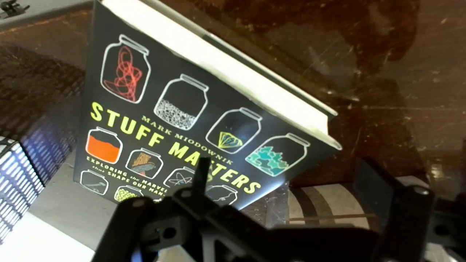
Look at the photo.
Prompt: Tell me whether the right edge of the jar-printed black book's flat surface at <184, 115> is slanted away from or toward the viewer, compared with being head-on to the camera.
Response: Toward.

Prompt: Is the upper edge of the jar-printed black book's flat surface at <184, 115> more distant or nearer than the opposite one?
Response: Nearer.

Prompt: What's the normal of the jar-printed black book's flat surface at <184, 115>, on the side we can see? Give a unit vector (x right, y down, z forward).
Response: [-0.22, 0.72, -0.66]

